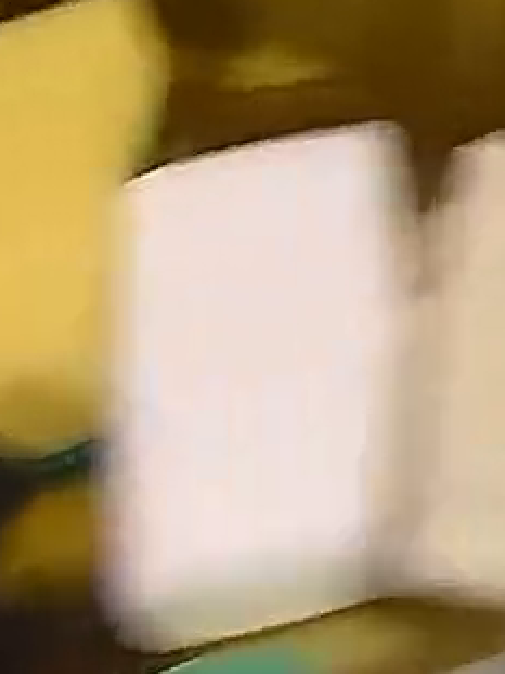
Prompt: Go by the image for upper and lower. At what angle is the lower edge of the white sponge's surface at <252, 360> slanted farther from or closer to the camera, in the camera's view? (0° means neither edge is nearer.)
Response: 40 deg closer to the camera

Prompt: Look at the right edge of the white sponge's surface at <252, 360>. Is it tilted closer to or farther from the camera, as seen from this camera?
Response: closer to the camera

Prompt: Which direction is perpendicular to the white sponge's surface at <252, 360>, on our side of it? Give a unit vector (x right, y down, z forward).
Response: x=-0.24, y=-0.64, z=-0.73

